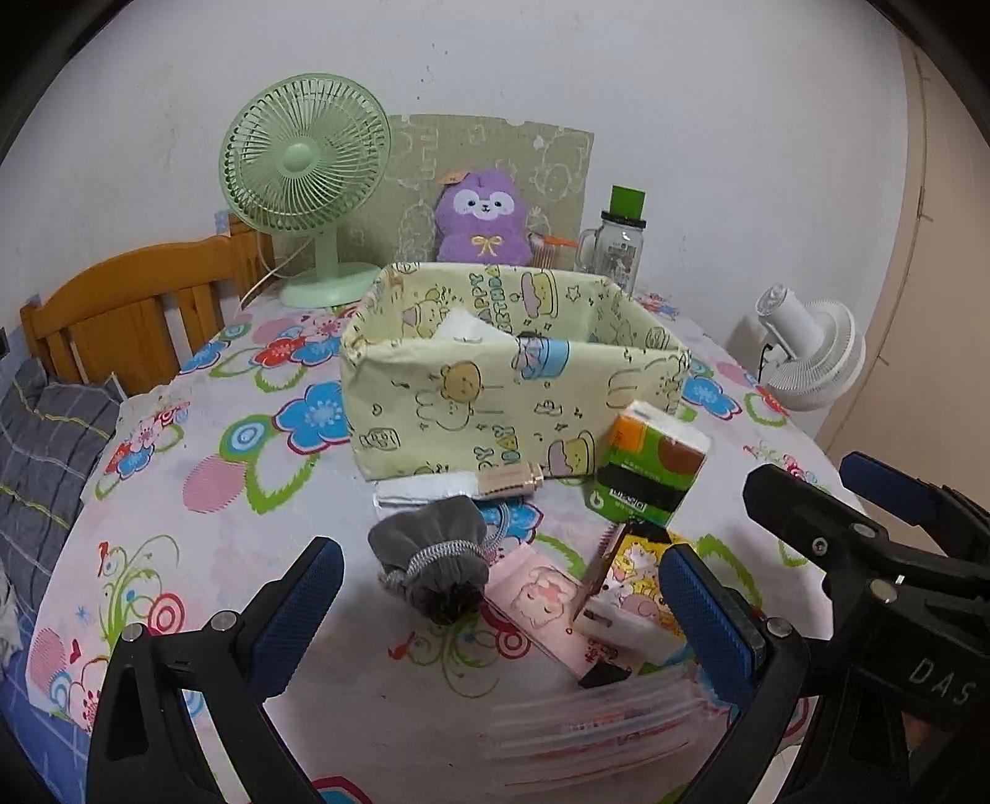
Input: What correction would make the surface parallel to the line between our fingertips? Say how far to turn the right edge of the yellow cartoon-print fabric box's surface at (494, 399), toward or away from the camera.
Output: Turn it toward the camera by 7°
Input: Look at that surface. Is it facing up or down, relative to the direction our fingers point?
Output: Down
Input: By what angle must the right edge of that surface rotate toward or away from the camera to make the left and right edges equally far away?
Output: Turn it toward the camera by 8°
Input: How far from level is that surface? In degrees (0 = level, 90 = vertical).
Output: 88°
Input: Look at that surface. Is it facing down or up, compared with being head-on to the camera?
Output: Down
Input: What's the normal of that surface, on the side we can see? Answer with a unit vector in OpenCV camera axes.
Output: x=0.12, y=0.60, z=-0.79
